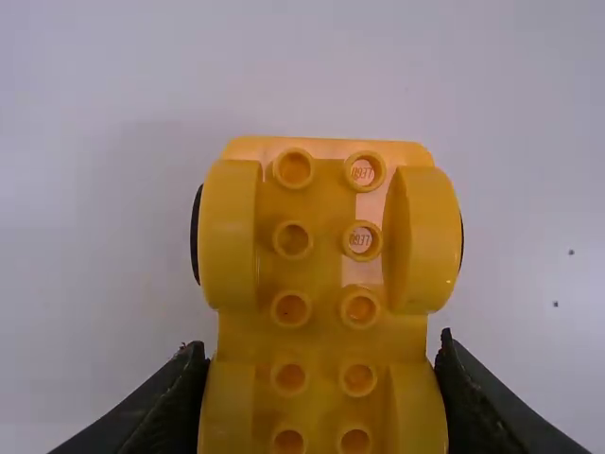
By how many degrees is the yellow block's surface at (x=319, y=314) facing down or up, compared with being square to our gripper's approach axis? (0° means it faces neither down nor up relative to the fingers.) 25 degrees up.
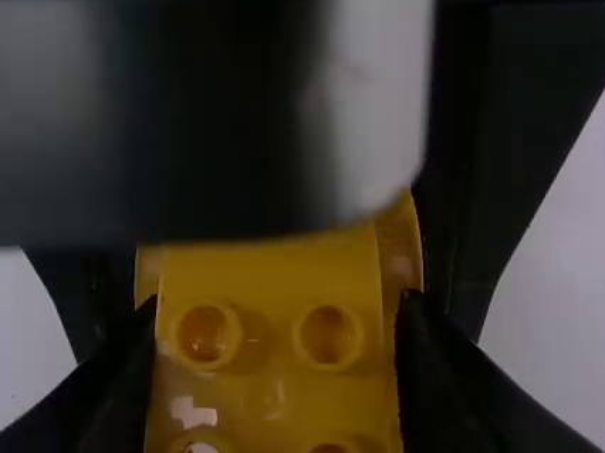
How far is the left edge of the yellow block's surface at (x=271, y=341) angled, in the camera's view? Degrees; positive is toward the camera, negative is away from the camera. -4
